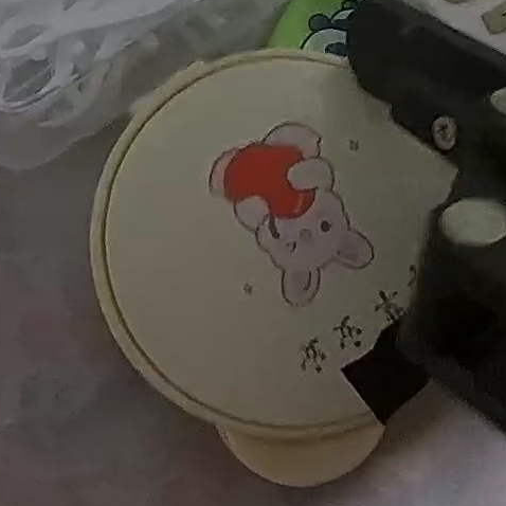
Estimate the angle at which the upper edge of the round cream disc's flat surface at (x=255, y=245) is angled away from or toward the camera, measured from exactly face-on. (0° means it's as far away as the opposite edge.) 12 deg away from the camera
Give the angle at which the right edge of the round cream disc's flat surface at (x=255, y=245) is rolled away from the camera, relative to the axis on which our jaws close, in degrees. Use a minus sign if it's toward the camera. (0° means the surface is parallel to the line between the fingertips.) 0
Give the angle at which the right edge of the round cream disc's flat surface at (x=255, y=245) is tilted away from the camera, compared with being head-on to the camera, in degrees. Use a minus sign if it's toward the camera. 7
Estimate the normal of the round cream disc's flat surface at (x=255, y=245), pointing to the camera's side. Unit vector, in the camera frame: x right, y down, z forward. (0.12, -0.19, -0.97)
